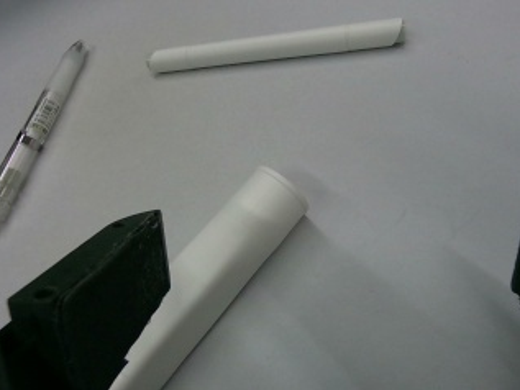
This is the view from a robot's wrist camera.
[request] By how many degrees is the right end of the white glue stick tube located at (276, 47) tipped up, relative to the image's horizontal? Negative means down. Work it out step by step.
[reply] Ends: right (402, 32); left (147, 63)
Result: 7
